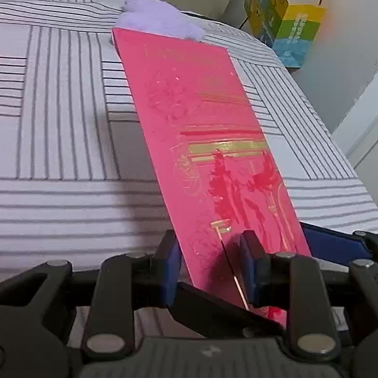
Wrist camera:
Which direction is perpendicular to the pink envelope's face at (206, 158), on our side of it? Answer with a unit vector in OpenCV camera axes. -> x=0.54, y=-0.36, z=-0.77
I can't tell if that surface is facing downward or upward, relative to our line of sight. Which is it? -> up
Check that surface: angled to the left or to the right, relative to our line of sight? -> right
